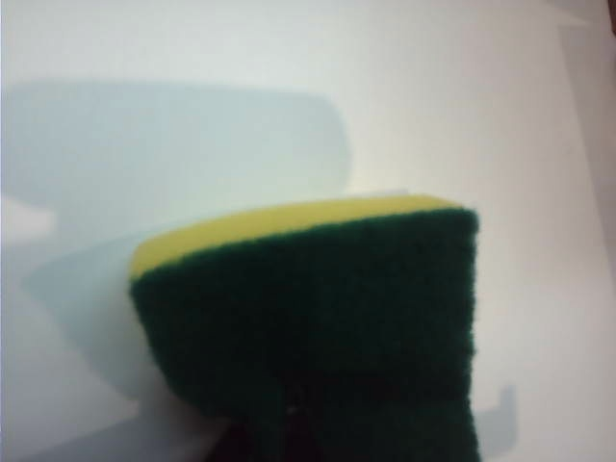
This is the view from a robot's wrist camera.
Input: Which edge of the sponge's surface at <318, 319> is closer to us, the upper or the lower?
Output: The upper edge
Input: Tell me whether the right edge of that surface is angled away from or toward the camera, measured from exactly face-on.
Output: Away
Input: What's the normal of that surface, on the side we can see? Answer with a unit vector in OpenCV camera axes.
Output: x=0.21, y=0.17, z=-0.96
